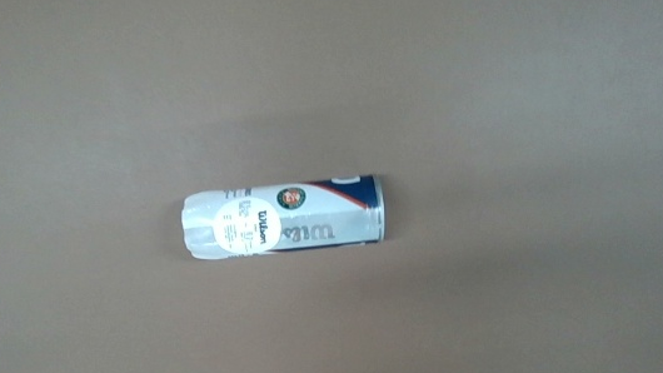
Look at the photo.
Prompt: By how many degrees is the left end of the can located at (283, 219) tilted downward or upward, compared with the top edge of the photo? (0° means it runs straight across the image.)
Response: Down by 8 degrees

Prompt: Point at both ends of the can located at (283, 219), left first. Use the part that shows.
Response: (183, 233) and (383, 205)

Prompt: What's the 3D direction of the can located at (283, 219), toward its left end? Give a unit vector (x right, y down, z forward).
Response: x=-0.99, y=0.13, z=-0.06

